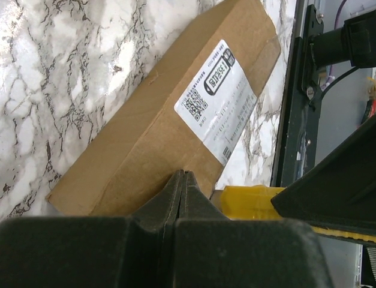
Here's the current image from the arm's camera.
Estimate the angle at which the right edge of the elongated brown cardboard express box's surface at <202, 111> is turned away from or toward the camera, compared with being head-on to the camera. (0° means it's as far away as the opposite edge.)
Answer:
45 degrees away.
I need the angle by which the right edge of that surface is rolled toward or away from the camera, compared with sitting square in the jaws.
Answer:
43 degrees away.
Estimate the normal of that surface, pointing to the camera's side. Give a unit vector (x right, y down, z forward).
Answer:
x=0.66, y=0.02, z=-0.75
